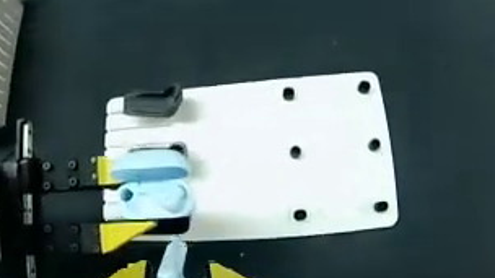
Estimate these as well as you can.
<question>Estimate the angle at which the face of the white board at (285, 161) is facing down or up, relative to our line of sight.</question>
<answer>11 degrees up</answer>
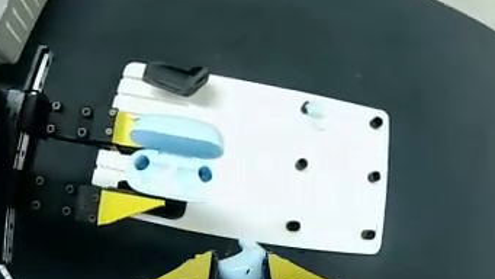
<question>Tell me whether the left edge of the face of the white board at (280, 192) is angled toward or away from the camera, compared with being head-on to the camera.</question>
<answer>toward</answer>
